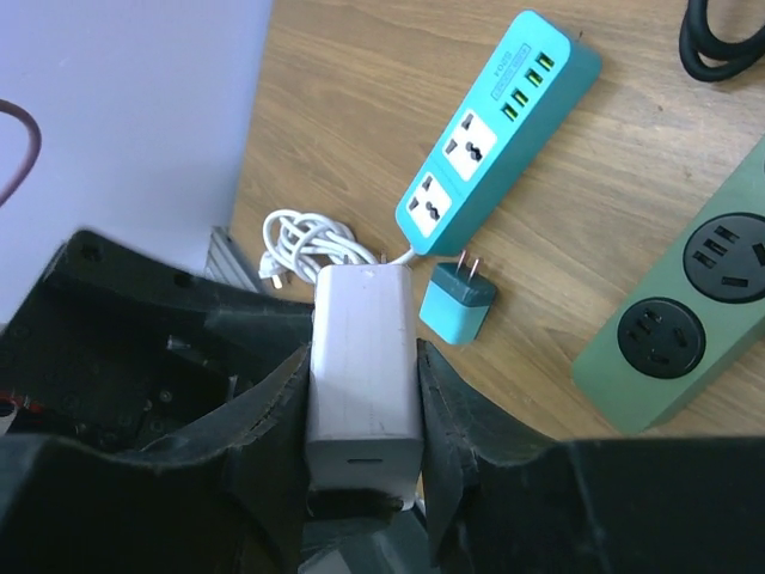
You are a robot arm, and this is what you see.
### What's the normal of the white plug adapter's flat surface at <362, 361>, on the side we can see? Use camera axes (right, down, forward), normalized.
[-0.01, -0.66, -0.75]

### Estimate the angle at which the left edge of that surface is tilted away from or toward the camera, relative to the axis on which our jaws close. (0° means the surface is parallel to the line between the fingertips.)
0°.

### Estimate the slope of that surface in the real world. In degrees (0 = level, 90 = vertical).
63°.

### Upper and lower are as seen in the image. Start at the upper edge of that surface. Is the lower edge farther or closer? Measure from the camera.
Closer.

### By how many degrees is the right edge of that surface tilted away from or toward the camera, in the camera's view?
Toward the camera by 3°.

